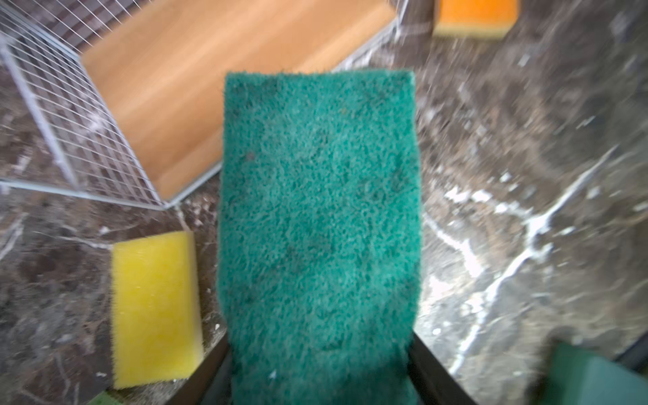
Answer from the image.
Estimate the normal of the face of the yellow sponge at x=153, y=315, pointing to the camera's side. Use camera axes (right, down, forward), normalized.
(0.01, -0.13, -0.99)

